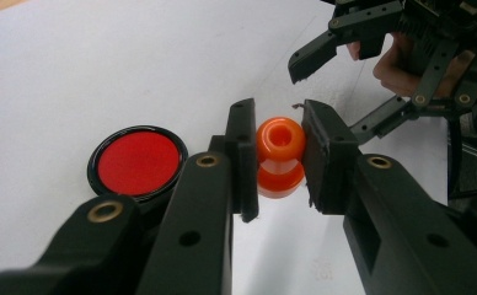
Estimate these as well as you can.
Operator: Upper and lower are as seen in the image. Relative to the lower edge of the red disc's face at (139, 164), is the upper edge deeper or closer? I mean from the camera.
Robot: deeper
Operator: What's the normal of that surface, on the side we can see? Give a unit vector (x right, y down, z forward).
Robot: (0.08, -0.59, -0.80)
